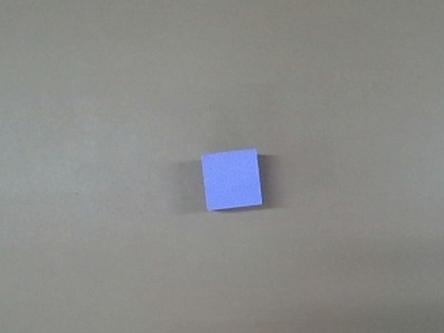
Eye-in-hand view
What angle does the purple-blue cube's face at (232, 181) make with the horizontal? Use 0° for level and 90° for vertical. 2 deg
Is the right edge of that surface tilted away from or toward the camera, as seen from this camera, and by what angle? toward by 1 deg
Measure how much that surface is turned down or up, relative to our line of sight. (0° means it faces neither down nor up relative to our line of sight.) up by 1 deg
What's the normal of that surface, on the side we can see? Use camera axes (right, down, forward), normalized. x=-0.04, y=-0.04, z=-1.00
